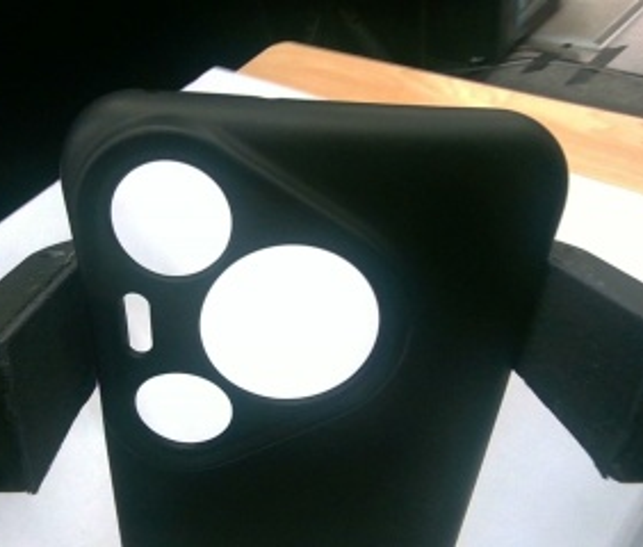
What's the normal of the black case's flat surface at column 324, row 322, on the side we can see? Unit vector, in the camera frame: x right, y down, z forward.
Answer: x=0.09, y=0.33, z=-0.94
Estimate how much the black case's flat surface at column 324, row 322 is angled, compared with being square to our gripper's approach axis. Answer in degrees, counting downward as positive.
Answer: 2
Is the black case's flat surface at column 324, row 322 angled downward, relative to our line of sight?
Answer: Yes
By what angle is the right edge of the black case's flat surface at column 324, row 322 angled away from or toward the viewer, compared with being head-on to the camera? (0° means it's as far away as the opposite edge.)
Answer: 6 degrees away
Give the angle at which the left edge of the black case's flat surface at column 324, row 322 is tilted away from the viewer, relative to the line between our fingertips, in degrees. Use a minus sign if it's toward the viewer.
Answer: 1
